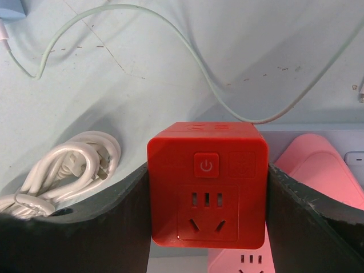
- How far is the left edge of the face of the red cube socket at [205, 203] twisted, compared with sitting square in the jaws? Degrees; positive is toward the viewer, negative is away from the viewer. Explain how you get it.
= Normal (right, down, forward): x=-0.20, y=0.14, z=-0.97
Line between the fingertips: x=0.99, y=0.00, z=-0.11
Result: -5
